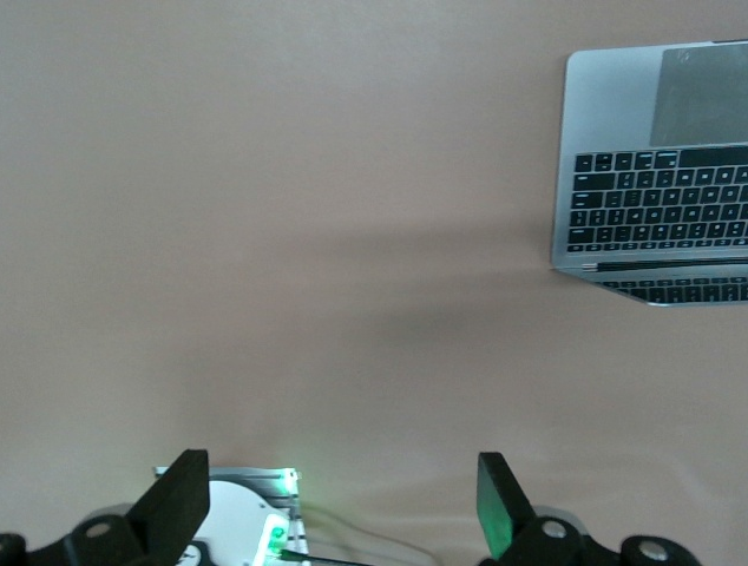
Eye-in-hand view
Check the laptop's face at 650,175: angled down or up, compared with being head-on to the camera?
Down.
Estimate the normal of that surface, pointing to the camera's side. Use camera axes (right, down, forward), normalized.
[-0.04, 0.36, -0.93]
